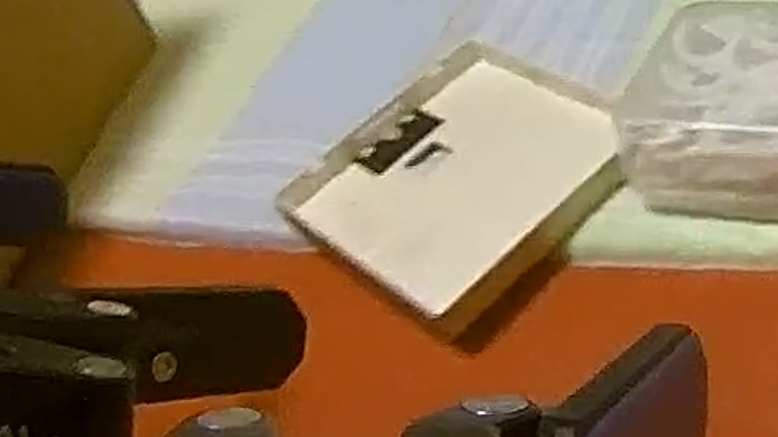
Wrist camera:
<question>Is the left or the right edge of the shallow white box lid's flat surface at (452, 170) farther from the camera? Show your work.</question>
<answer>Normal (right, down, forward): [-0.37, -0.71, -0.60]
Result: Left.</answer>
